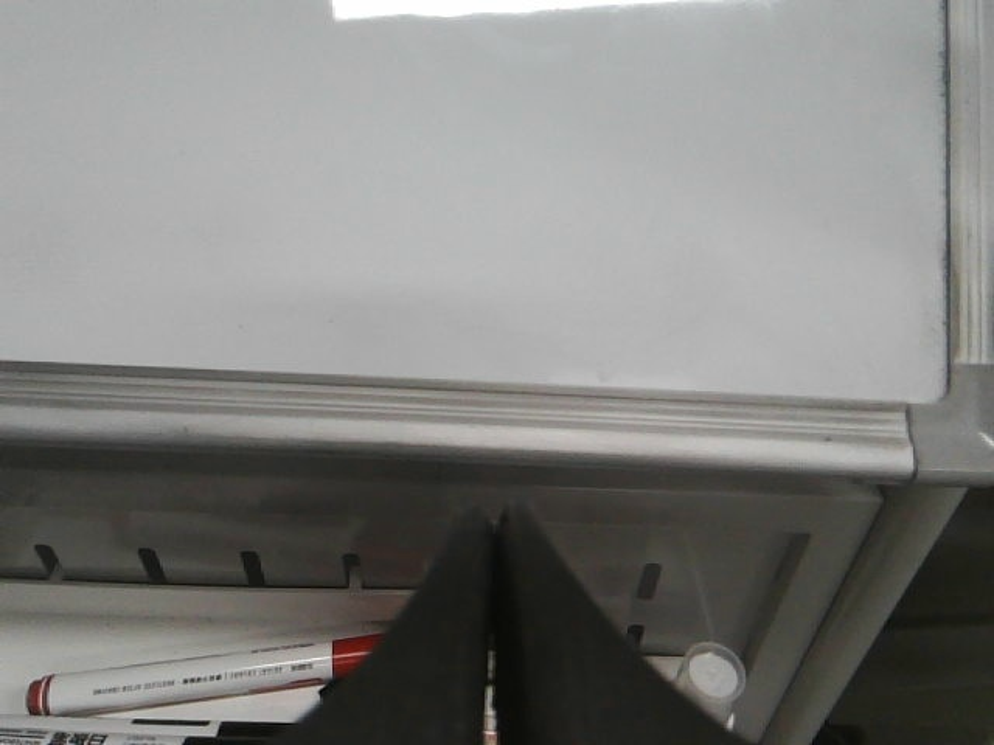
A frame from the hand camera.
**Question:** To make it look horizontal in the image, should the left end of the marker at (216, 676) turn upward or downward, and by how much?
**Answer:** Turn it upward by 8°

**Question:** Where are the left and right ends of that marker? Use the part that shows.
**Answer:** (25, 702) and (382, 653)

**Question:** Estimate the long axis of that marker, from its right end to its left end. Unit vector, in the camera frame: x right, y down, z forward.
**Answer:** [-0.98, 0.06, -0.20]

